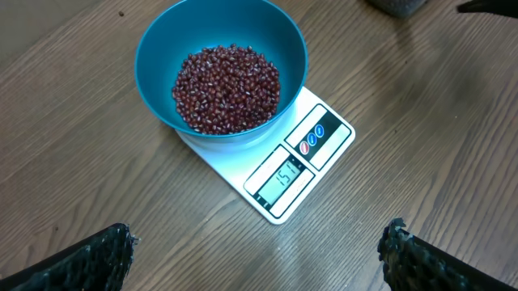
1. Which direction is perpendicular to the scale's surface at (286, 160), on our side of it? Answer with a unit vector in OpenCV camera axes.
x=0.06, y=-0.25, z=-0.97
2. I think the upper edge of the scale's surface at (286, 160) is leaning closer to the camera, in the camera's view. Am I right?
no
